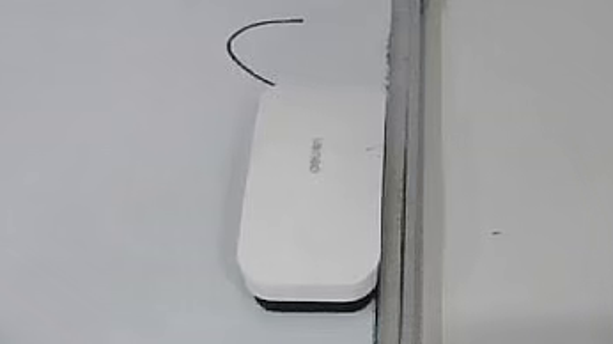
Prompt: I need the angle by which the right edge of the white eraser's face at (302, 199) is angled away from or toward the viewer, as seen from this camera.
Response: toward the viewer by 12°

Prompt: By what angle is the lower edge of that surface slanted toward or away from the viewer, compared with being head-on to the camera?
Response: toward the viewer by 45°

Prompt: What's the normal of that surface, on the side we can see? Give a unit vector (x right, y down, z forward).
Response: (-0.14, -0.72, -0.68)

